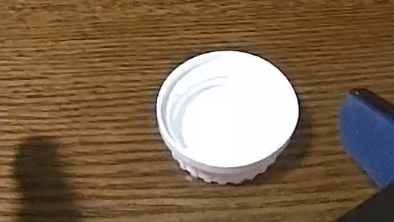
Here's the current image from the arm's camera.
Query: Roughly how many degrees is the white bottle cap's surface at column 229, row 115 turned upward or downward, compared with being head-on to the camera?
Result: 28° upward.
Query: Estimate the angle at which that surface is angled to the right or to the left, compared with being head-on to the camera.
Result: 0°.
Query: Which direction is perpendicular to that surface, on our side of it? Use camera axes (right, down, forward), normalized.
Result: x=-0.05, y=-0.48, z=-0.88
